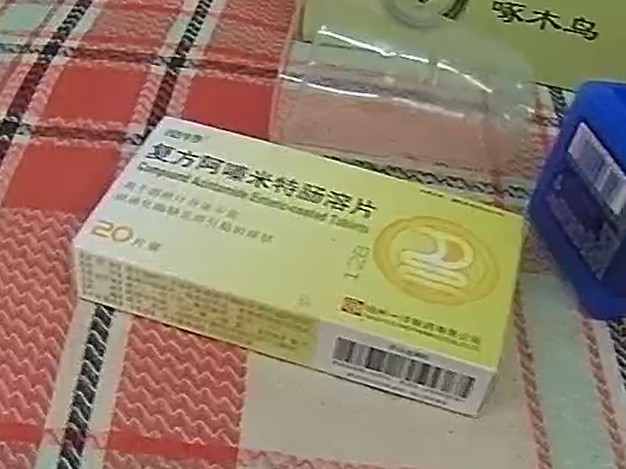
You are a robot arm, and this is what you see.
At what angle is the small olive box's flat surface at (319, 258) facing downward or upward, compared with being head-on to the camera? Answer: 46° upward.
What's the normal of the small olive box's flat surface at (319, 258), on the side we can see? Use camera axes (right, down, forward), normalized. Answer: [0.13, -0.73, -0.67]
